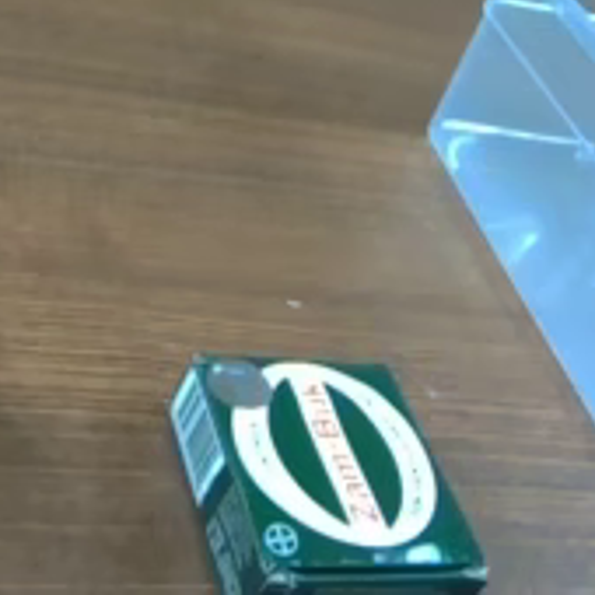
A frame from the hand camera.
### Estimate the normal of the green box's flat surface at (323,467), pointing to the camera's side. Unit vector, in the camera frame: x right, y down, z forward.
(0.37, -0.70, -0.61)

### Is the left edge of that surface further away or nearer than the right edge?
Nearer

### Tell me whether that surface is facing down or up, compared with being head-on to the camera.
Up

